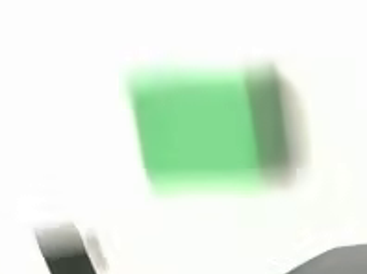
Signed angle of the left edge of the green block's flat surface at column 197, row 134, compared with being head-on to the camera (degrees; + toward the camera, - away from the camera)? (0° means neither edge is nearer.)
-24
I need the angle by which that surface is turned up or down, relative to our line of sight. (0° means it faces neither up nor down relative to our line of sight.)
12° down.
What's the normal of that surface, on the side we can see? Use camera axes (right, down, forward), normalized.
[-0.41, 0.19, -0.89]
